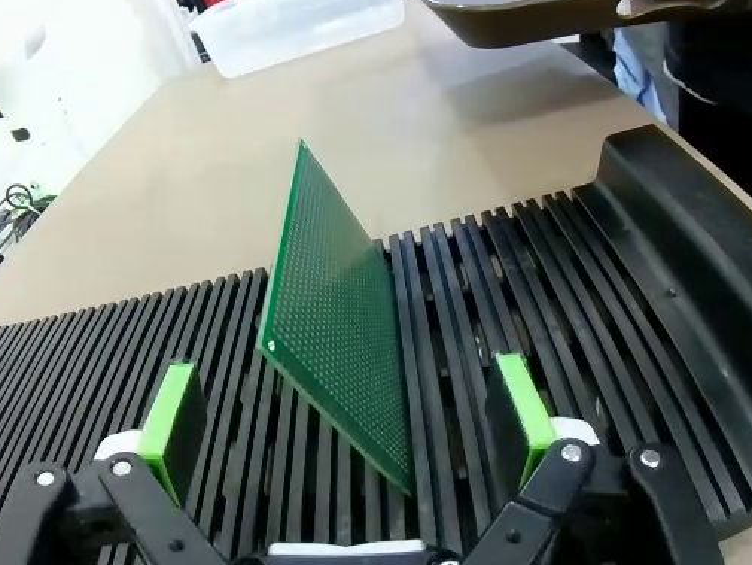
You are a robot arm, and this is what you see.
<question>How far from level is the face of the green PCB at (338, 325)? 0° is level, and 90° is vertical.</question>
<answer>74 deg</answer>
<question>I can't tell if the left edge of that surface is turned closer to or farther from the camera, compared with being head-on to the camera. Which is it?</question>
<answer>closer to the camera</answer>
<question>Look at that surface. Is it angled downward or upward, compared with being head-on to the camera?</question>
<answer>upward</answer>
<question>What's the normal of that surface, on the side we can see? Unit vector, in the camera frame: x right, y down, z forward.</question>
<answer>x=0.86, y=-0.43, z=-0.26</answer>
